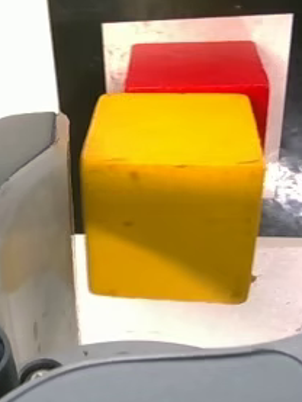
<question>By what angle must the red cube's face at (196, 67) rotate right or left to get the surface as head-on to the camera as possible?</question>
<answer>turn it 2 degrees right</answer>
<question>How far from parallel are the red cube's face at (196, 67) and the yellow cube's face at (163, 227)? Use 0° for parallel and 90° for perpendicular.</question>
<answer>85 degrees</answer>
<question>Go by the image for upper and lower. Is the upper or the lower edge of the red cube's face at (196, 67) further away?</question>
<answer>upper</answer>
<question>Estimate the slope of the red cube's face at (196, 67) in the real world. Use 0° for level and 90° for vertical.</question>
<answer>90 degrees</answer>
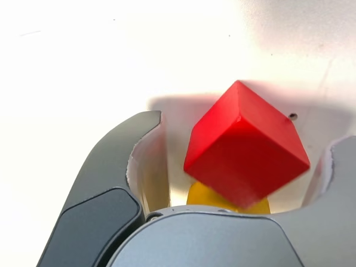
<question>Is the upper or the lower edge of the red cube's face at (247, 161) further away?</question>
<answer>lower</answer>
